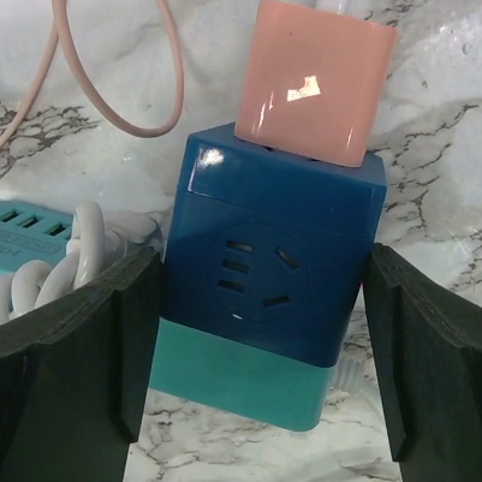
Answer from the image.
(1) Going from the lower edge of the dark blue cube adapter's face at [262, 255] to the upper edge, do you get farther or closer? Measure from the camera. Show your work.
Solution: Normal (right, down, forward): (-0.18, 0.26, -0.95)
Result: Closer
